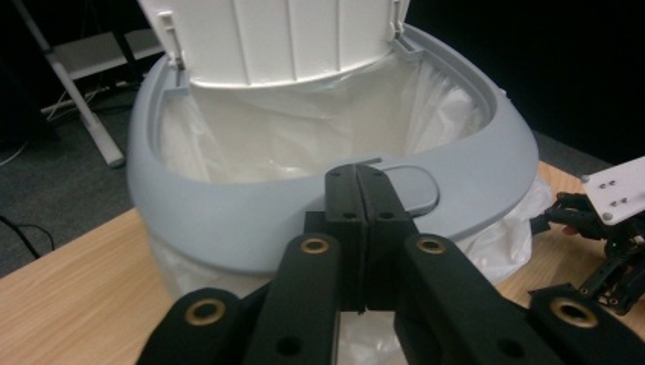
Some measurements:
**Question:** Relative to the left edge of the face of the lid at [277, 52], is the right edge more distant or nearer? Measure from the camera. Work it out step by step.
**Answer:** Normal (right, down, forward): x=0.30, y=0.63, z=-0.72
Result: More distant

